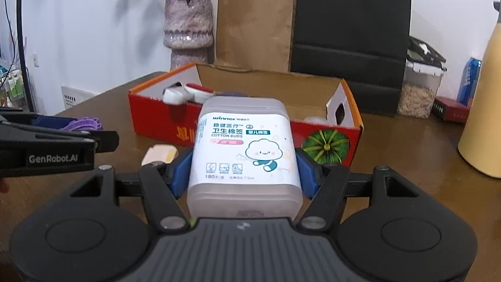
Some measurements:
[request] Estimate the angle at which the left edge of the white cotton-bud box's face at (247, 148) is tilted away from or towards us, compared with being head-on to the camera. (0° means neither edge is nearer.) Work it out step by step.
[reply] Normal (right, down, forward): x=0.08, y=-0.68, z=-0.73
Result: Towards by 5°
